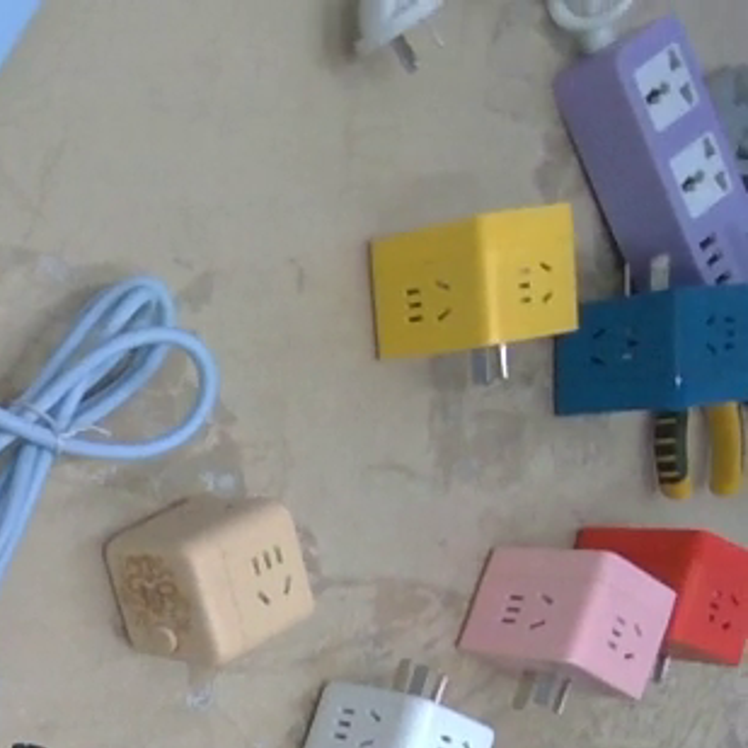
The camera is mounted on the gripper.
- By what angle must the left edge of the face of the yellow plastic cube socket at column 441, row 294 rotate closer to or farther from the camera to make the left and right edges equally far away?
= Turn it 36 degrees closer to the camera
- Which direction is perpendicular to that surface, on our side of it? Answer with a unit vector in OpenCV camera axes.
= [-0.62, 0.11, -0.77]
